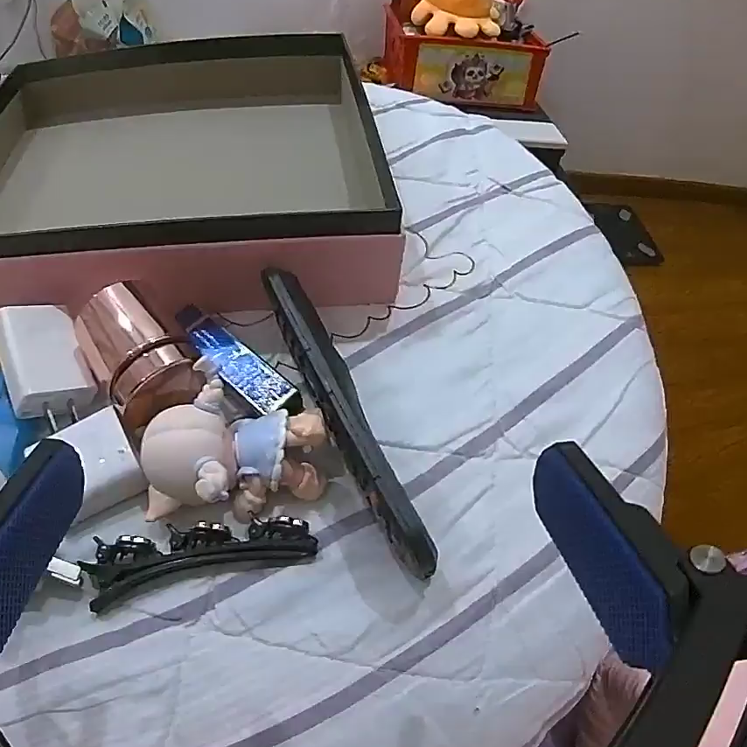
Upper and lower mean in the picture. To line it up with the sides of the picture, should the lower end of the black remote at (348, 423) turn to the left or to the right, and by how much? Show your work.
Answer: Ends: lower (425, 579); upper (272, 265)
Result: turn it 26 degrees left
